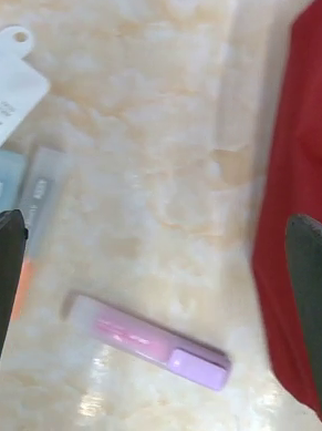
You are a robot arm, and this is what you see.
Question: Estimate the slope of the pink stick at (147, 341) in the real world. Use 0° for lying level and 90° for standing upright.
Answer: 2°

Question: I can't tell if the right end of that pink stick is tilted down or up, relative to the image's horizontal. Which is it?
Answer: down

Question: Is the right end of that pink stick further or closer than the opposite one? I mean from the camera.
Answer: further

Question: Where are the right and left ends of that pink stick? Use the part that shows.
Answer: (227, 377) and (69, 305)

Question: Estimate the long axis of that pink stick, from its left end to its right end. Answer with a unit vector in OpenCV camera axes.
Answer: x=0.90, y=0.42, z=0.10

